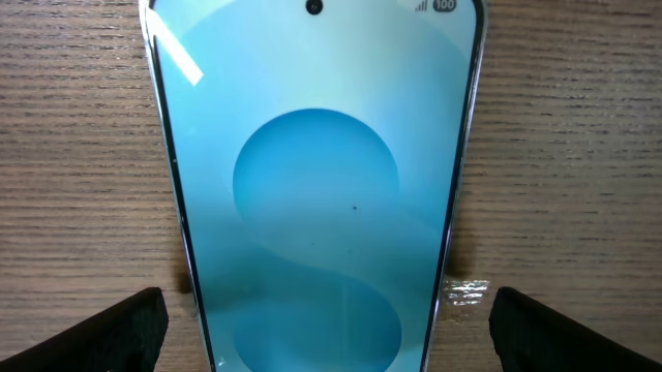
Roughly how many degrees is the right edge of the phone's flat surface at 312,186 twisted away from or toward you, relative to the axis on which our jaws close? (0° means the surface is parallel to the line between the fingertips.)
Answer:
away by 2 deg
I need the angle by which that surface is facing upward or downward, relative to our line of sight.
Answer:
down by 22 deg
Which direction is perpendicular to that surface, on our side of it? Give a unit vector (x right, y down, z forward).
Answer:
[0.03, 0.38, -0.93]
